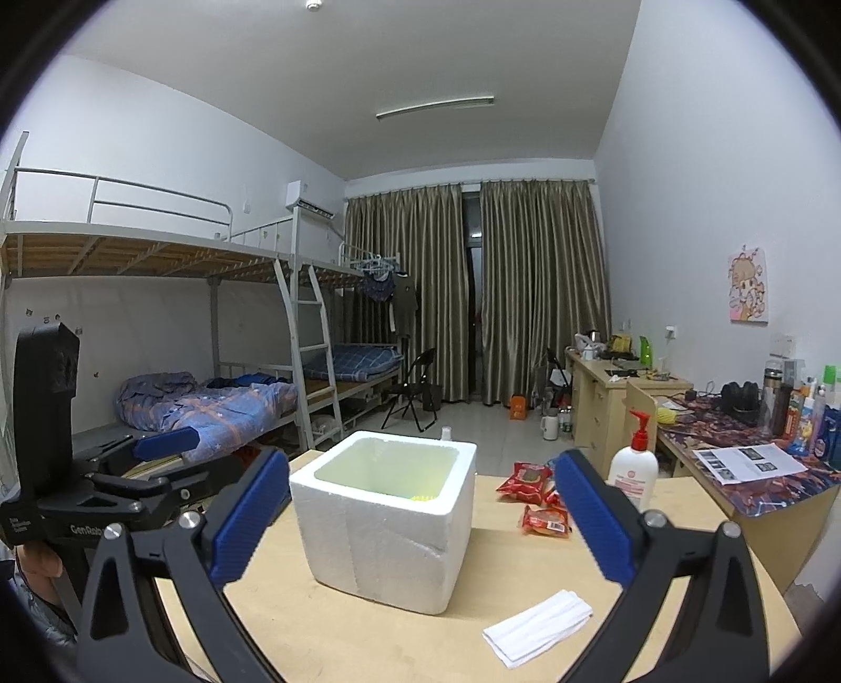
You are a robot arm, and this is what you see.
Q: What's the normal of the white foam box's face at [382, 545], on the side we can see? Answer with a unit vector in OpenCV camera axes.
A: [-0.28, 0.08, -0.96]
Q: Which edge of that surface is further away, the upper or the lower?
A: the lower edge
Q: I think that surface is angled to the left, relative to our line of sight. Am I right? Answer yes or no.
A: yes
